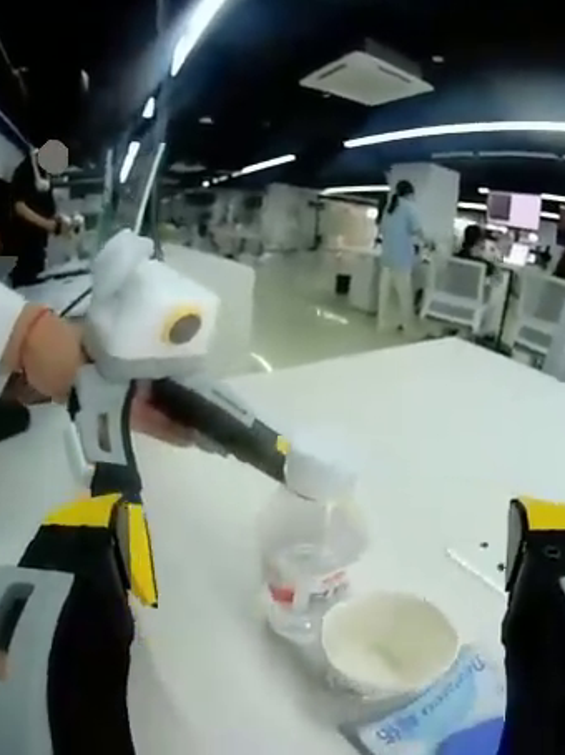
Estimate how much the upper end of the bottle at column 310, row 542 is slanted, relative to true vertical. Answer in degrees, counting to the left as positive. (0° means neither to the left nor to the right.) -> 0
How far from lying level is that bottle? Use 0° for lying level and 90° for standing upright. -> 79 deg
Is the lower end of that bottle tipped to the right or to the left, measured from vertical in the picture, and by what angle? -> to the left by 7 deg
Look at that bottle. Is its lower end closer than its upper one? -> no
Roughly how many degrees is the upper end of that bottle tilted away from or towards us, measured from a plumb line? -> away from us by 11 deg
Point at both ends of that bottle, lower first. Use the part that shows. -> column 297, row 644 and column 321, row 438
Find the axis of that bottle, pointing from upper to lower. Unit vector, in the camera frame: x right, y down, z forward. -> [-0.07, 0.97, 0.23]
